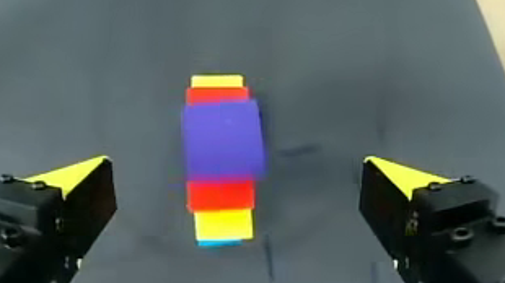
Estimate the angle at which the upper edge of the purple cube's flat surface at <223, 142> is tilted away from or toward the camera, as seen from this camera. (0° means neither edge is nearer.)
10° away from the camera
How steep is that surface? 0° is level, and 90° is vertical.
2°
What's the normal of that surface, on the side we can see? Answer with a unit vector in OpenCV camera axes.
[0.08, -0.17, -0.98]
